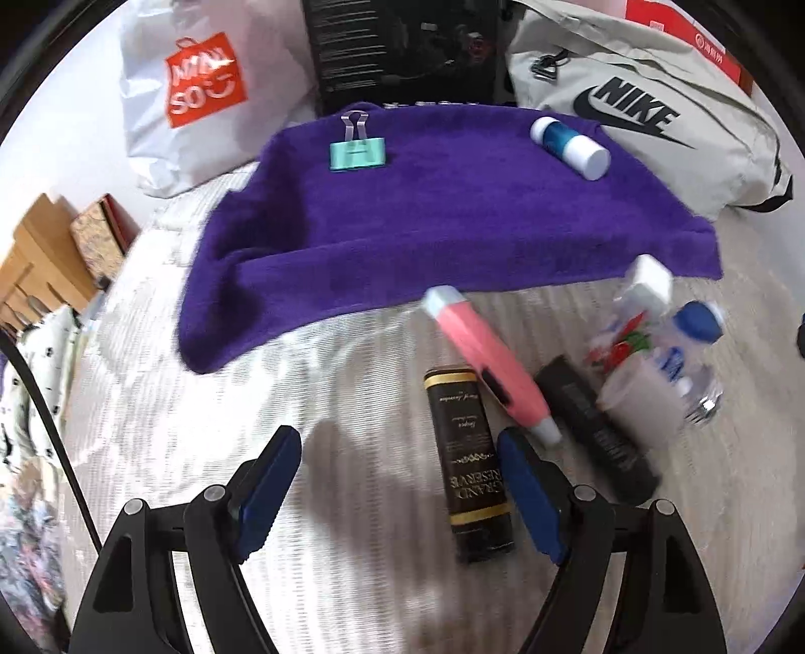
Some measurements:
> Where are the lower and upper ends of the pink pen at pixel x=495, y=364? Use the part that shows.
x=556, y=443 and x=430, y=288
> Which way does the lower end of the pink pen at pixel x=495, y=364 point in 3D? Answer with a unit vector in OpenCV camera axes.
[0.49, 0.68, -0.54]
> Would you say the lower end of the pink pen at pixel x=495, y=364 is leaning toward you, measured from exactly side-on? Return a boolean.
true
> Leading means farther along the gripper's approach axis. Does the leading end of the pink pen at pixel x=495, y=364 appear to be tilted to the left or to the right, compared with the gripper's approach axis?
left
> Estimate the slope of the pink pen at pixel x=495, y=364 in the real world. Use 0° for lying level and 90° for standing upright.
3°
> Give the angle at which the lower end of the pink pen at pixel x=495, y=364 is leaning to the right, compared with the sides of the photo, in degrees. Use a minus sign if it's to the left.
39
